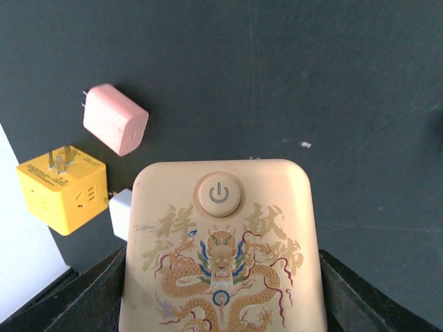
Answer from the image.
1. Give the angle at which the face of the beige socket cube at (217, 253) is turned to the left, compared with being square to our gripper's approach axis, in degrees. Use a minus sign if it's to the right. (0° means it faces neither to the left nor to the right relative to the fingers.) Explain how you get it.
Normal (right, down, forward): [-0.05, -0.32, -0.95]
Fingers: [0.02, -0.42, 0.91]
Result: 2
